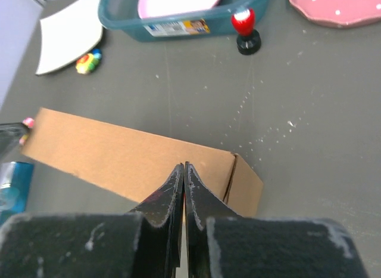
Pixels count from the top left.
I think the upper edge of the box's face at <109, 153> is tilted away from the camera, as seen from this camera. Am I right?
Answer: Yes.
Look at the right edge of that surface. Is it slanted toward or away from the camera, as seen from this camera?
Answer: Toward.
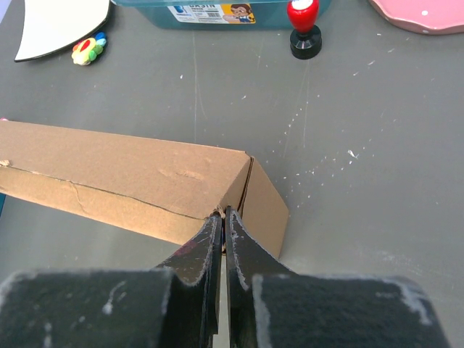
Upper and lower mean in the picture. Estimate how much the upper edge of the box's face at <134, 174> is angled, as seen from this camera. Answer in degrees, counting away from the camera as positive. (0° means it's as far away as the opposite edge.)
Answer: 53
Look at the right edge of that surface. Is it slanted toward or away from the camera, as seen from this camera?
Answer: Toward.
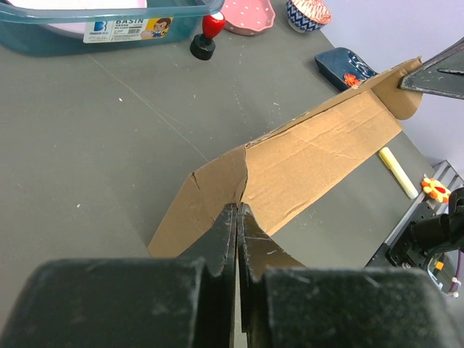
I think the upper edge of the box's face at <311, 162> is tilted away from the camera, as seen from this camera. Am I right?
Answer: Yes.
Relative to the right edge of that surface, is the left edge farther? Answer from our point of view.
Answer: No.
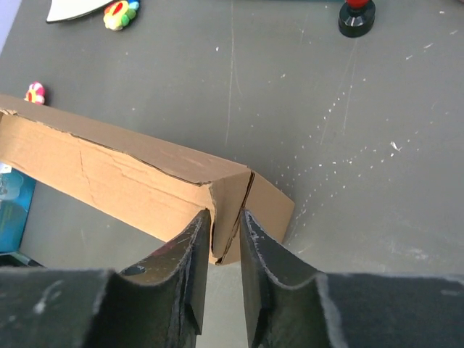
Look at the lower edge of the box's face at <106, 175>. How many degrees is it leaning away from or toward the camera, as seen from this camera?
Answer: Toward by 8°.
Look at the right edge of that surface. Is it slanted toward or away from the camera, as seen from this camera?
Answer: Toward.
